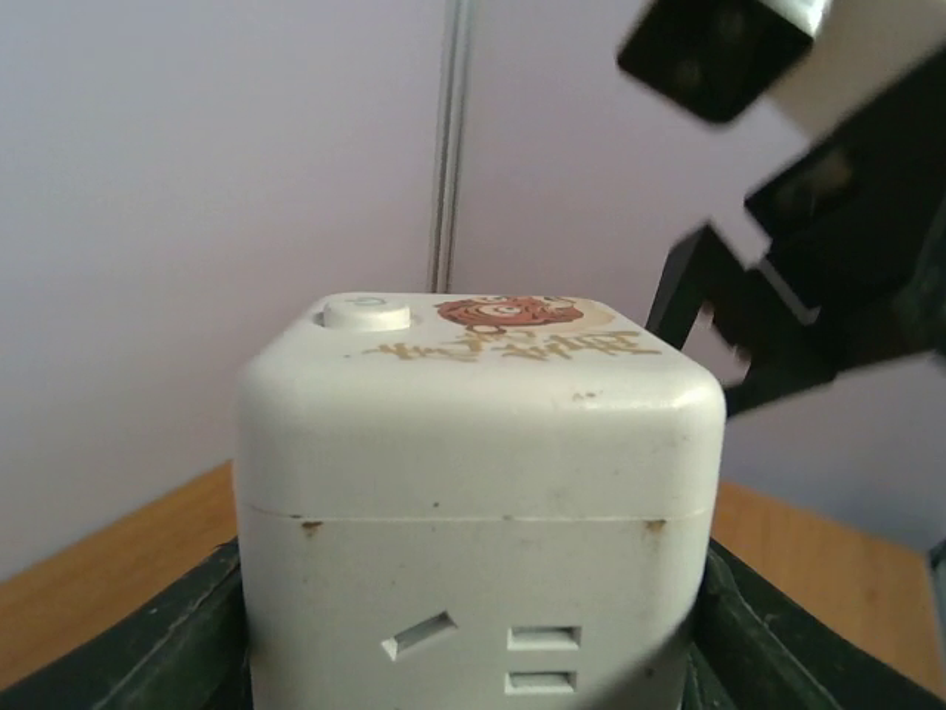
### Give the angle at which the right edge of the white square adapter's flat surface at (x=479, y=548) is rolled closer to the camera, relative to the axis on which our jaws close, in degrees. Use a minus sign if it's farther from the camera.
-4

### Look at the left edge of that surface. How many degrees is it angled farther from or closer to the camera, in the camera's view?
5° closer

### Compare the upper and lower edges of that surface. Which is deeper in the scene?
lower

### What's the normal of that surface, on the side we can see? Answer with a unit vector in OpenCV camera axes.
(0.06, 0.26, -0.96)

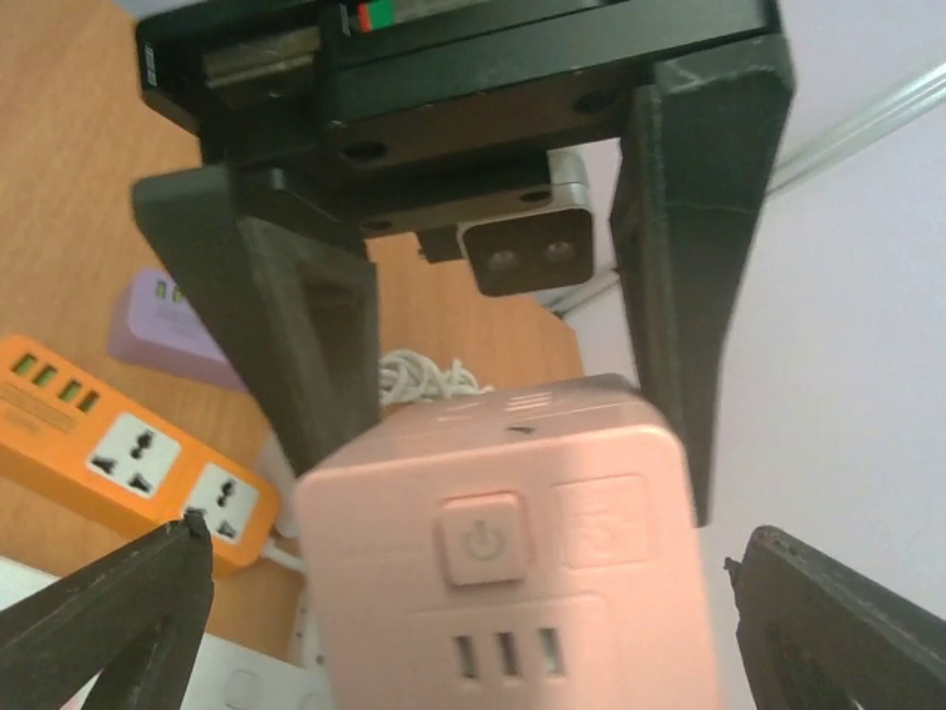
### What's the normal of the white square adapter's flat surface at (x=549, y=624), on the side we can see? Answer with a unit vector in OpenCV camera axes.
(-0.15, 0.05, -0.99)

